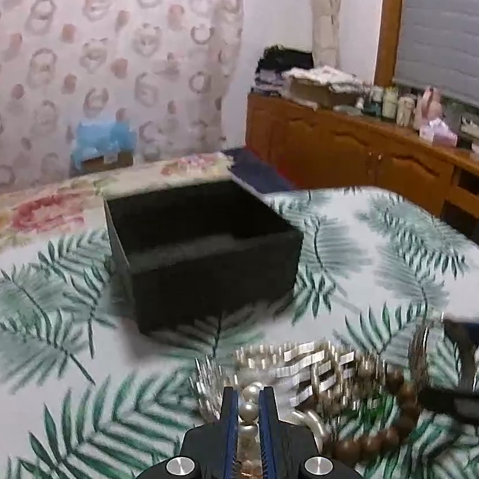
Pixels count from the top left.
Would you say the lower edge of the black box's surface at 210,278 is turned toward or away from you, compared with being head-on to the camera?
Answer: Away from me.
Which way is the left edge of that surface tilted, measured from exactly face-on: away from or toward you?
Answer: Toward me.
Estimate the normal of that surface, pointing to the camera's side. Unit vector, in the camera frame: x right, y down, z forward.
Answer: x=0.44, y=0.48, z=-0.76
